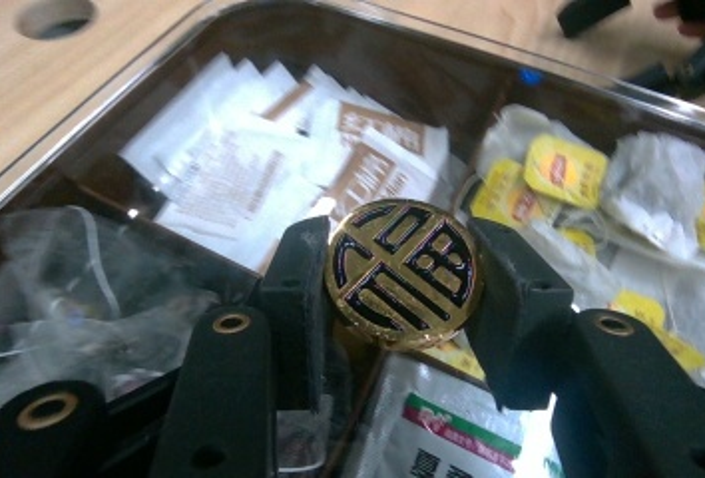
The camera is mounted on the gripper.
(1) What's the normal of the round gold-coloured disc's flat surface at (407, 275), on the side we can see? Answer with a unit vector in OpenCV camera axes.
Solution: (-0.02, -0.50, -0.87)
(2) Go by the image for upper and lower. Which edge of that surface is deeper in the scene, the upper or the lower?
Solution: upper
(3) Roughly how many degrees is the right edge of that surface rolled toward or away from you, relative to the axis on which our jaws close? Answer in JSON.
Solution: {"direction": "toward", "degrees": 1}
